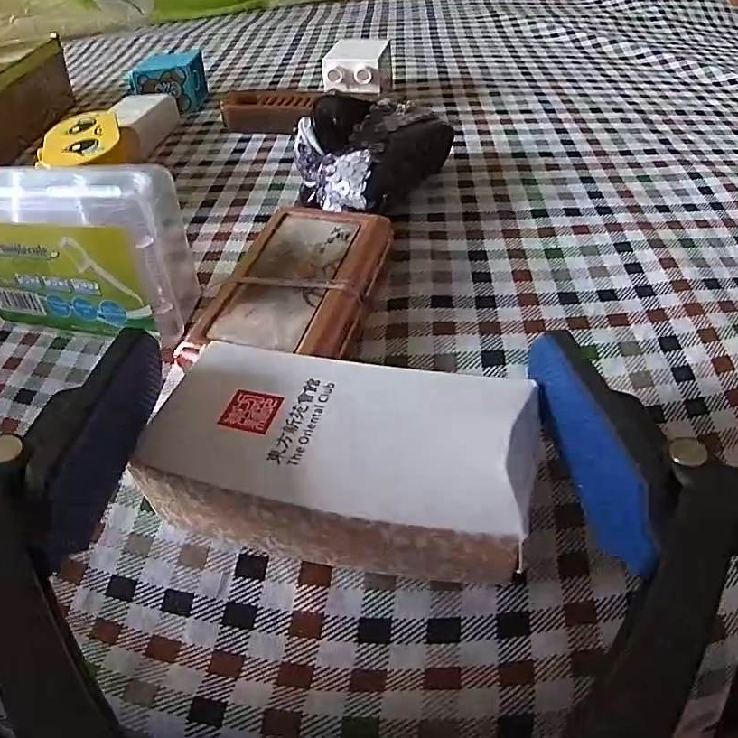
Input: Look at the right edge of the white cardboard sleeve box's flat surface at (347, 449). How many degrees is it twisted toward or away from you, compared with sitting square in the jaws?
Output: Toward me by 6 degrees
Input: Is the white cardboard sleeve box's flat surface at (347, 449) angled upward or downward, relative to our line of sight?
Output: Upward
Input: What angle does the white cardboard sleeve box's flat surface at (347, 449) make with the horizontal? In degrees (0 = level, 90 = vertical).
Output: 4 degrees
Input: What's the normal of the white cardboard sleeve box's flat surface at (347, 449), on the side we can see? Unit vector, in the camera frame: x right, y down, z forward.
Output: [-0.07, -0.59, -0.81]
